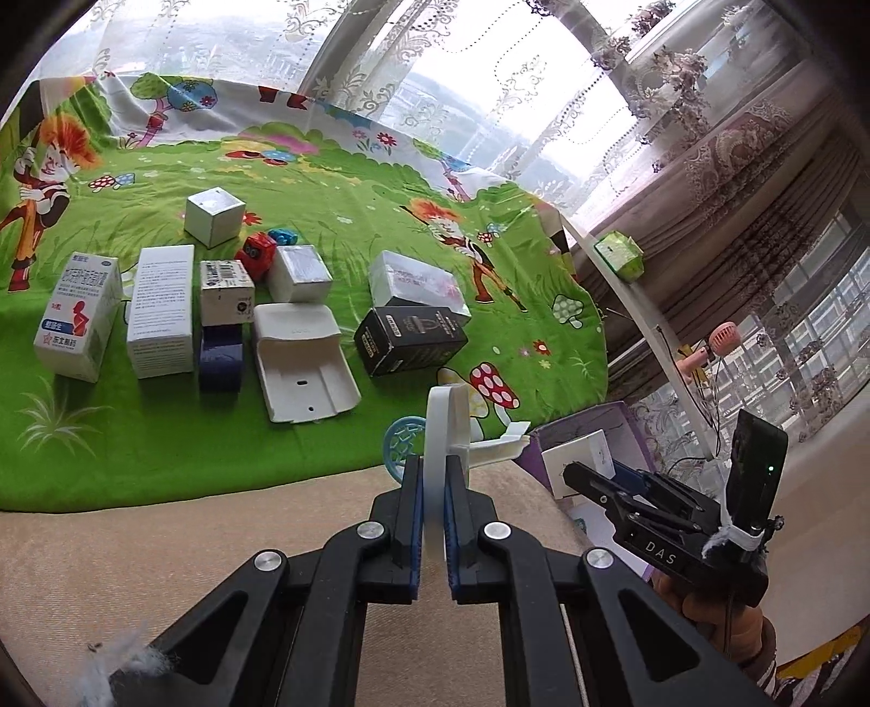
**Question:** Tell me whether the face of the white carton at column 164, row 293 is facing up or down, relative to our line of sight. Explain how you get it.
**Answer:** Normal (right, down, forward): x=0.51, y=-0.57, z=-0.64
Result: up

